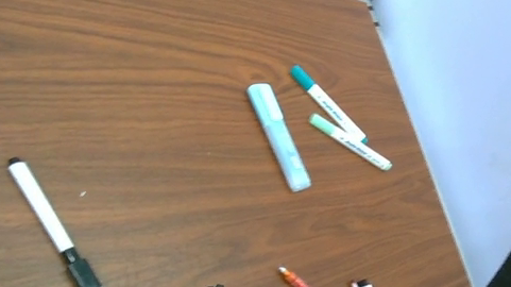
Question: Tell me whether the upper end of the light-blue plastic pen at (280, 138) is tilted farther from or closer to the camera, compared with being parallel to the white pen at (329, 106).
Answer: farther

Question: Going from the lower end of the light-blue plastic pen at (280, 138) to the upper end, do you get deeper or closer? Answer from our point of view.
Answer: deeper

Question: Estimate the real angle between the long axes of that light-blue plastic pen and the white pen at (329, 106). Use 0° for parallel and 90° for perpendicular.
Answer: 31 degrees

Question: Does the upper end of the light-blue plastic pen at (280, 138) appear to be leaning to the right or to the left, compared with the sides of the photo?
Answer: left

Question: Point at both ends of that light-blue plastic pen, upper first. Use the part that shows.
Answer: (256, 83) and (302, 190)

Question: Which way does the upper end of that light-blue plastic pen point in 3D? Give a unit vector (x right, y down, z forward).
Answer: (-0.37, -0.89, 0.26)

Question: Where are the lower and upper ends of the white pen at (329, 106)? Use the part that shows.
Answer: (365, 143) and (292, 68)

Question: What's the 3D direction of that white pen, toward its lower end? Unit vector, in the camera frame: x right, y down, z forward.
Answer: (0.74, 0.67, 0.05)

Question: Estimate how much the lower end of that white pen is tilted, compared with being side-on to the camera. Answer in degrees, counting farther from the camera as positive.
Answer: 7

